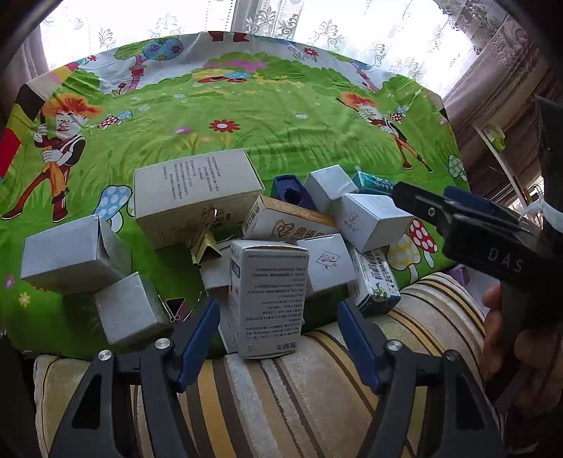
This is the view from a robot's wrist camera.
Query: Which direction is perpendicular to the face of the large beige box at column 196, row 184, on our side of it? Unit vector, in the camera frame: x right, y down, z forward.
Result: [0.26, -0.48, -0.84]
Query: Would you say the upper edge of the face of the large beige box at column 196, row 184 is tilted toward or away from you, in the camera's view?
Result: away
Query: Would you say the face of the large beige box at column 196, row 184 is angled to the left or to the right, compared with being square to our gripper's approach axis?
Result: right
